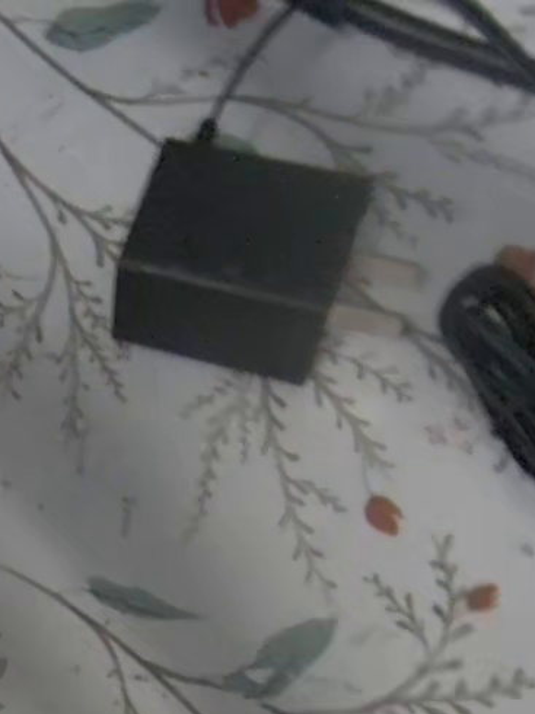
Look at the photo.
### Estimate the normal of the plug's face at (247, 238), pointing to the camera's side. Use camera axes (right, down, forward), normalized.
[0.12, -0.60, -0.79]

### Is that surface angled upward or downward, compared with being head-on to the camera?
Upward.

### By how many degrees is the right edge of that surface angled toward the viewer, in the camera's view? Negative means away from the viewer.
-7

